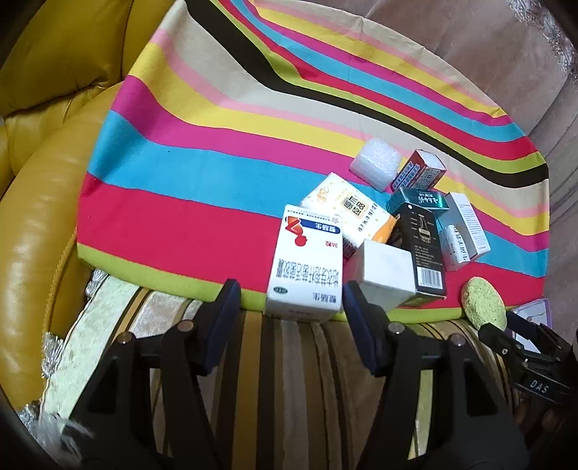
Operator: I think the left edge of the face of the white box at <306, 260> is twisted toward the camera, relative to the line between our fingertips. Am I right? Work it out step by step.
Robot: Normal (right, down, forward): [0.17, -0.48, -0.86]
Line between the fingertips: [1.00, 0.01, 0.00]
Result: yep
